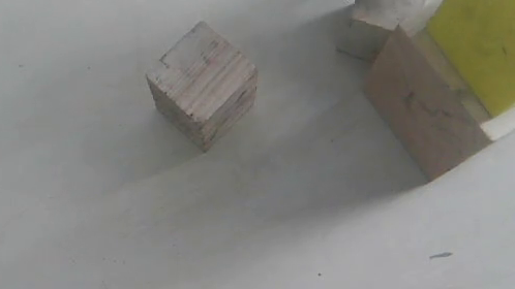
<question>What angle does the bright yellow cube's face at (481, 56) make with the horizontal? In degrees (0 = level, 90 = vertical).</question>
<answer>89 deg</answer>
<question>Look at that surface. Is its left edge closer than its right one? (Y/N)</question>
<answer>N</answer>
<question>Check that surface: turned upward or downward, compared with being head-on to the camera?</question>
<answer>down</answer>
